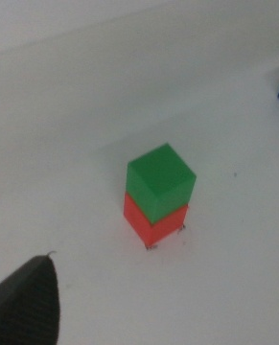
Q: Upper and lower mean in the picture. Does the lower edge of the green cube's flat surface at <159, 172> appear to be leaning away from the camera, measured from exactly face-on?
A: No.
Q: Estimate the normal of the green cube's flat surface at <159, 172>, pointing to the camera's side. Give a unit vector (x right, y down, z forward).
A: [0.07, -0.50, -0.86]
